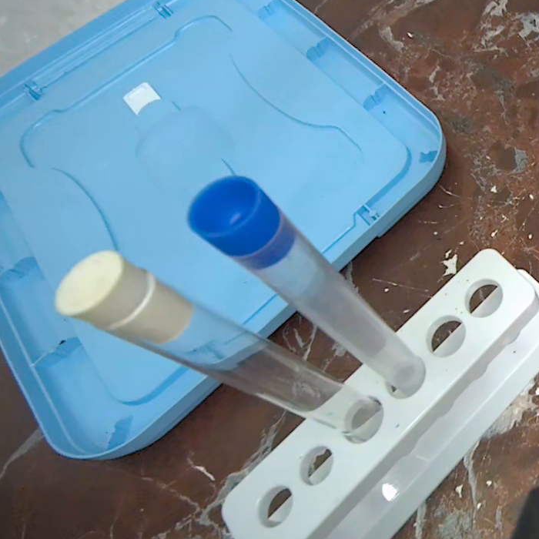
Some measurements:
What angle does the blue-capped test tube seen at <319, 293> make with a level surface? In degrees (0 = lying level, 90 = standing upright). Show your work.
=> Ends: left <204, 187>; right <420, 385>
Axis, right to left (right, down, forward): [-0.51, -0.48, -0.72]
Up: [-0.55, -0.45, -0.71]
Result: 87 degrees
